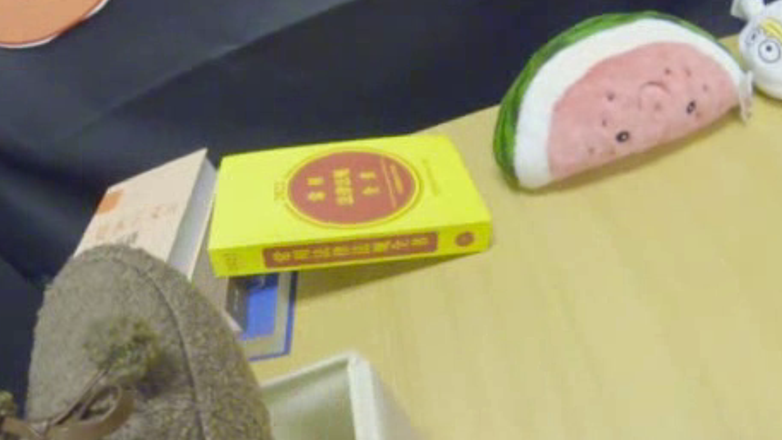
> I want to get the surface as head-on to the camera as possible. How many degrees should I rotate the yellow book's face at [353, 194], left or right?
Turn it left by 1 degree
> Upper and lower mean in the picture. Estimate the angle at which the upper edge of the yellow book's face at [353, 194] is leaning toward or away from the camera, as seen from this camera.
Away by 51 degrees
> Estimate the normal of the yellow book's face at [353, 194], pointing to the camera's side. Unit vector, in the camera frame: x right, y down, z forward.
x=0.06, y=-0.74, z=-0.67
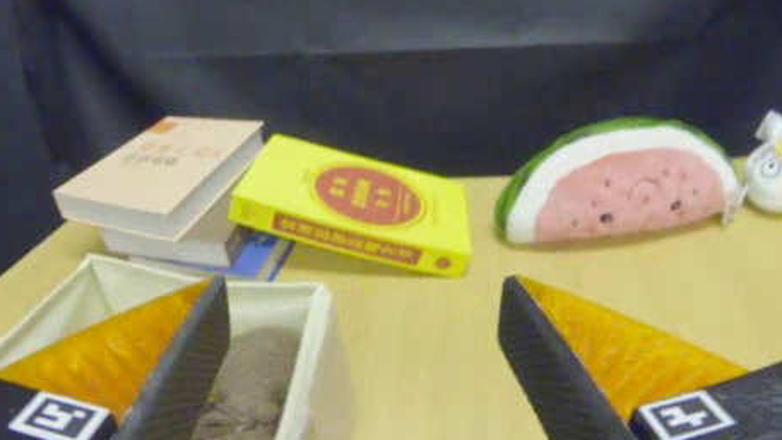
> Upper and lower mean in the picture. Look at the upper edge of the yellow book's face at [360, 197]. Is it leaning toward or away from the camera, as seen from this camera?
Away
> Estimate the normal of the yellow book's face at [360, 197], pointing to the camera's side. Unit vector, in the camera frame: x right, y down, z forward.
x=0.32, y=-0.73, z=-0.60
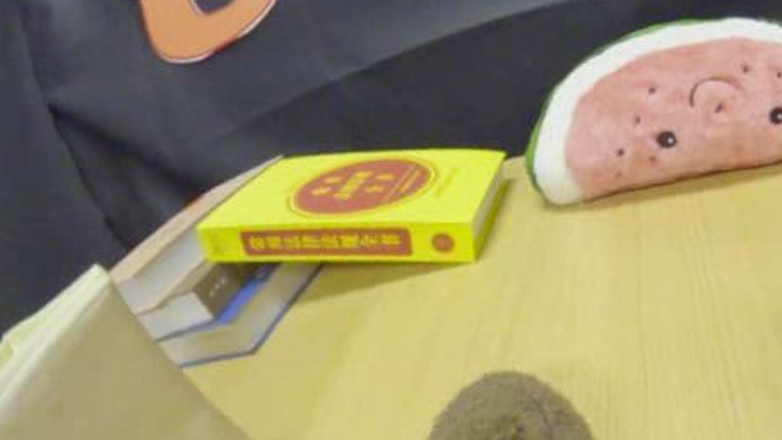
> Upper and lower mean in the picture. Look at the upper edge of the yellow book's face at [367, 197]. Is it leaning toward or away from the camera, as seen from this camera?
Away
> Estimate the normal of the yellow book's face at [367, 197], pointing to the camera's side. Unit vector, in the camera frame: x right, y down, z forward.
x=-0.11, y=-0.87, z=-0.49
